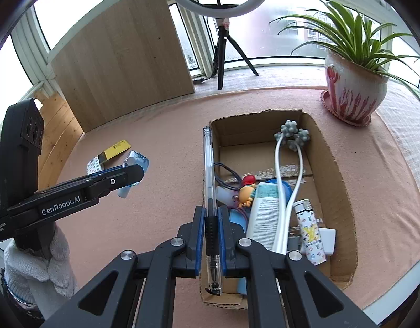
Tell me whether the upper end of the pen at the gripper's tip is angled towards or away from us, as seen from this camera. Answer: Away.
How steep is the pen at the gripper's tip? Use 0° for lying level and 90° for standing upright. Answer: 11 degrees.
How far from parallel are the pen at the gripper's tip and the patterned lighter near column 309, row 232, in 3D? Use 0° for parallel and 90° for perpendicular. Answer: 12 degrees.
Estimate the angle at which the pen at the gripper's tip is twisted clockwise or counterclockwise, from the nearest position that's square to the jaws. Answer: 3 degrees CCW.
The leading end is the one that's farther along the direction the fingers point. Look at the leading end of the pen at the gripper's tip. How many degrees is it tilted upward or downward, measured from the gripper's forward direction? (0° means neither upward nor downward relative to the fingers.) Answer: 52 degrees up.
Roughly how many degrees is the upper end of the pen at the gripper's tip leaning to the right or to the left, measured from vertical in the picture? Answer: 2 degrees left.
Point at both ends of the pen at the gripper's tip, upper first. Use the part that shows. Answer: column 207, row 126 and column 214, row 295
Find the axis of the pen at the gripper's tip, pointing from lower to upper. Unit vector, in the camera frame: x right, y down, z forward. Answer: x=-0.04, y=-0.90, z=0.43
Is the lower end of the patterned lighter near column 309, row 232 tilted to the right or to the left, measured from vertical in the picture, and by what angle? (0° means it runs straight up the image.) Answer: 15 degrees right.
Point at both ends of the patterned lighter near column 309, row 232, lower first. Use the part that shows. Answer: column 317, row 264 and column 300, row 200
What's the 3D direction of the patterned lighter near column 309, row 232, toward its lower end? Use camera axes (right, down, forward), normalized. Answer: x=0.11, y=0.80, z=-0.60
